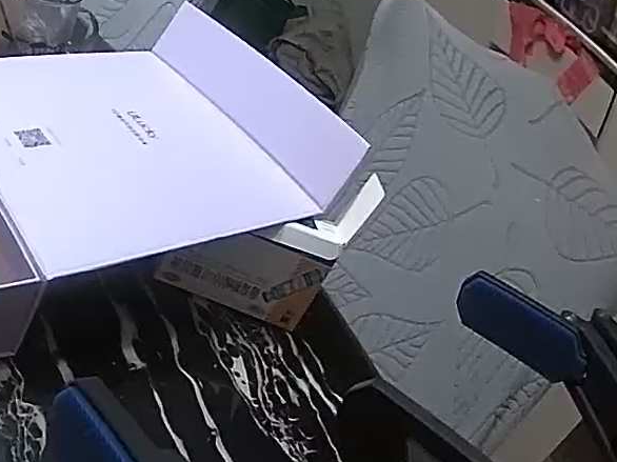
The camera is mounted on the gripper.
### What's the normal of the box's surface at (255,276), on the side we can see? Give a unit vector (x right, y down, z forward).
x=0.16, y=0.57, z=-0.81

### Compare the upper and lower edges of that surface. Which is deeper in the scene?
The lower edge

